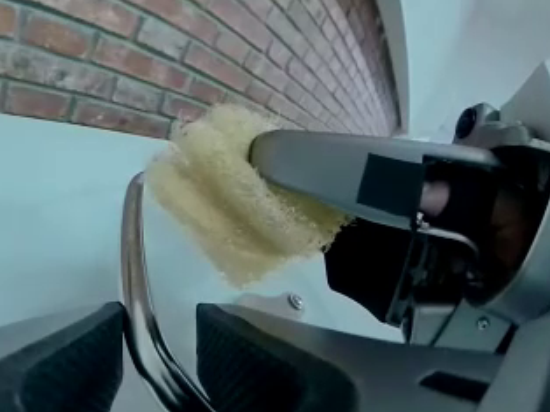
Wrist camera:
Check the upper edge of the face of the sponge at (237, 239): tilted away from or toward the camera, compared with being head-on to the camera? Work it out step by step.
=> Normal (right, down, forward): [-0.01, 0.35, -0.94]
Result: Toward the camera.
